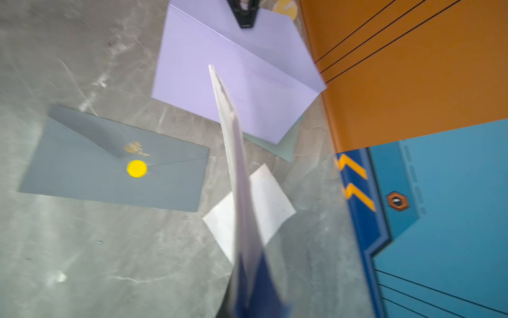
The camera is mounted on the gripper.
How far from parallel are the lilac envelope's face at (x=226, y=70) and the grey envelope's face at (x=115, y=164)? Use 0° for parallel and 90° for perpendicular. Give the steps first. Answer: Normal (right, down, forward): x=-0.04, y=0.82, z=-0.56
Other normal: x=0.50, y=-0.14, z=-0.85
Result: 70°
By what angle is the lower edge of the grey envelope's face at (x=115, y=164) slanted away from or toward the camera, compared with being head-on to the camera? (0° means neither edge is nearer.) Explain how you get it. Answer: Normal (right, down, forward): x=0.50, y=-0.14, z=-0.85
Result: Toward by 7°
